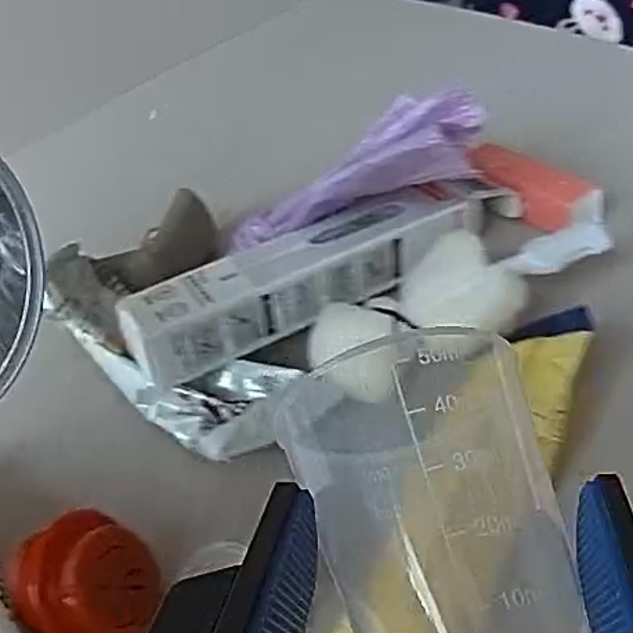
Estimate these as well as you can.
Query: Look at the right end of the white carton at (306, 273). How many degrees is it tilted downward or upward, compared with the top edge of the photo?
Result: upward by 25 degrees
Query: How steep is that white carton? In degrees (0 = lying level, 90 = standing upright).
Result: 5 degrees
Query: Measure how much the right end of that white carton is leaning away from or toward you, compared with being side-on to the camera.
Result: away from me by 22 degrees
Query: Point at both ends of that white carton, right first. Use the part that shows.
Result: (484, 191) and (130, 358)
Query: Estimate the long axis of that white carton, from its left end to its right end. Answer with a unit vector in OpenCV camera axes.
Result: [0.84, -0.42, 0.34]
